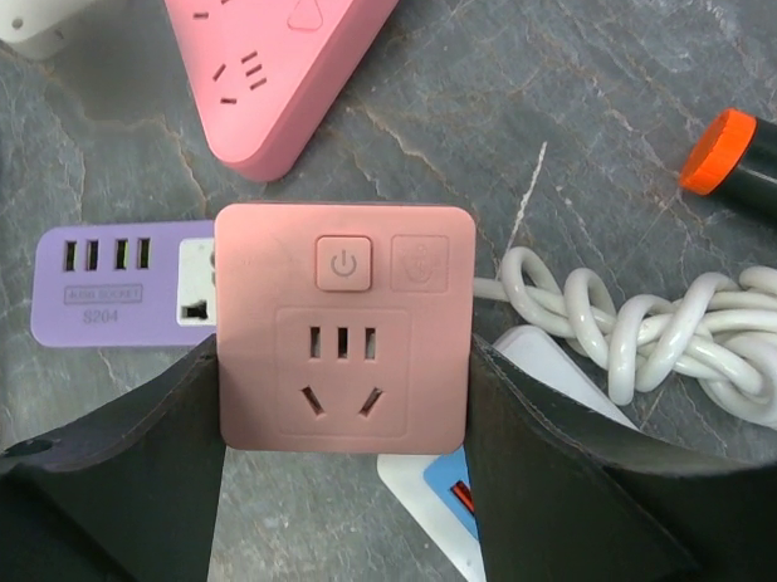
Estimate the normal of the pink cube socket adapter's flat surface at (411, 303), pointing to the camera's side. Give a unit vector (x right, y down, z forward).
[0.06, 0.00, -1.00]
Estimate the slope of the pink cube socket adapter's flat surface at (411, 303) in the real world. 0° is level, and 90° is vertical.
10 degrees
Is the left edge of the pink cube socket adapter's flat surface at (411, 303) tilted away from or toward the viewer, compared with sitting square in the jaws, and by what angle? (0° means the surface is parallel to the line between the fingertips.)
0 degrees
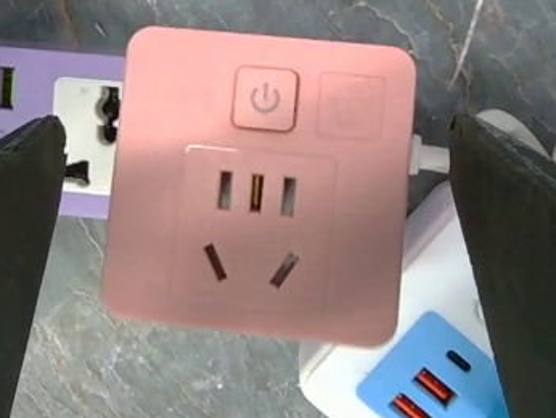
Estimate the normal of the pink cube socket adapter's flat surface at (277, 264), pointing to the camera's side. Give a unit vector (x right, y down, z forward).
[-0.06, 0.13, -0.99]
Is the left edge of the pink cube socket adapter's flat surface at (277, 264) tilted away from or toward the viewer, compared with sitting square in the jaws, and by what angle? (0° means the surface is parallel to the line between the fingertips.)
away by 4 degrees
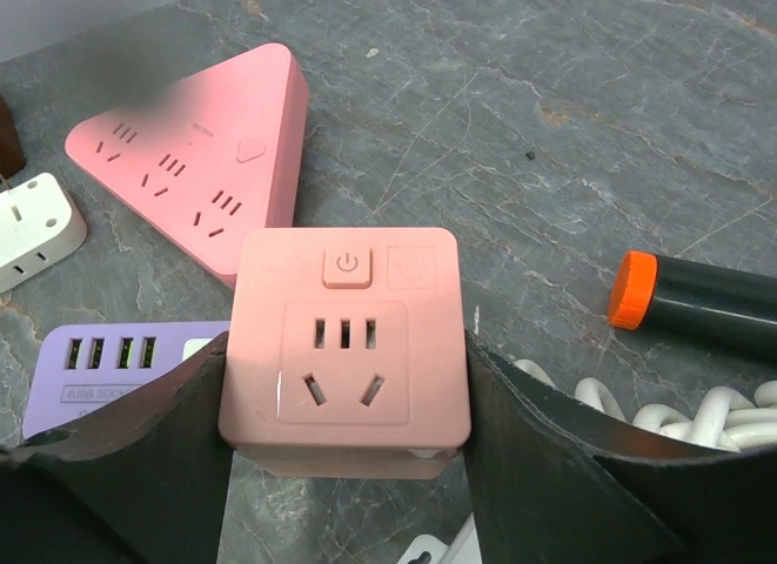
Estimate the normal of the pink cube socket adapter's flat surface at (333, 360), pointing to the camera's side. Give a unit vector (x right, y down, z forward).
[0.03, -0.44, -0.90]
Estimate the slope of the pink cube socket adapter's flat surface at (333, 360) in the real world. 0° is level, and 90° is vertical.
7 degrees
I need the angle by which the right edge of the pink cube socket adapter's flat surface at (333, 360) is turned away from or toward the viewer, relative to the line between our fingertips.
toward by 2 degrees
